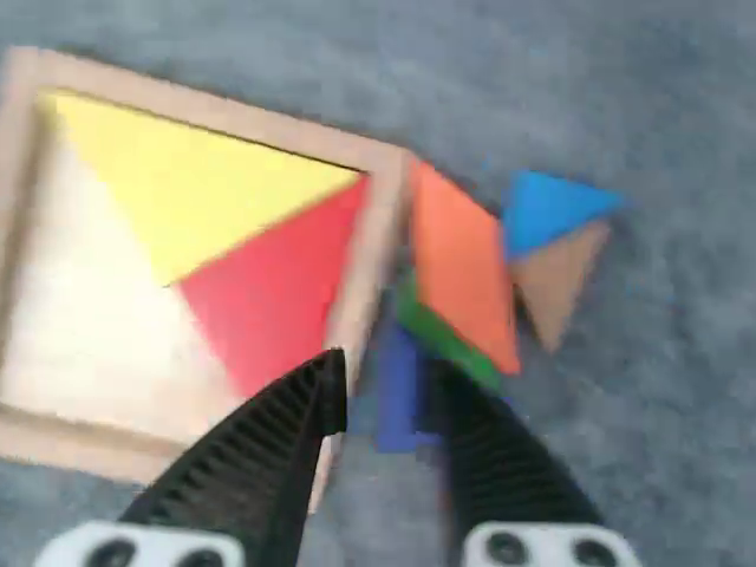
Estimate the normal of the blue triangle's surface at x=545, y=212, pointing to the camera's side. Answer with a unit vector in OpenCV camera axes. (0.05, 0.11, -0.99)
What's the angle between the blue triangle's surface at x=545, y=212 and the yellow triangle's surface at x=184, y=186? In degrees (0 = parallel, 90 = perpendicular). 1°
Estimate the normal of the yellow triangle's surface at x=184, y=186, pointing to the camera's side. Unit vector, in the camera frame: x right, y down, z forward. (0.03, 0.09, -1.00)
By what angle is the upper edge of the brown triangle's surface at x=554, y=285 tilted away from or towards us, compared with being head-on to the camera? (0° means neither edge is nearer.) 6° towards us
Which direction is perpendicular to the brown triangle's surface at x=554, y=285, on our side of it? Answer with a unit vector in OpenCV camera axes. (0.02, 0.09, -1.00)
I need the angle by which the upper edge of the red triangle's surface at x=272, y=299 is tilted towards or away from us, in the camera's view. 7° towards us
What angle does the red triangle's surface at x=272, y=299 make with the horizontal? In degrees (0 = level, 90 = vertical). 0°
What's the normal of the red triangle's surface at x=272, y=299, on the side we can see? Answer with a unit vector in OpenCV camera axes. (0.04, 0.09, -0.99)
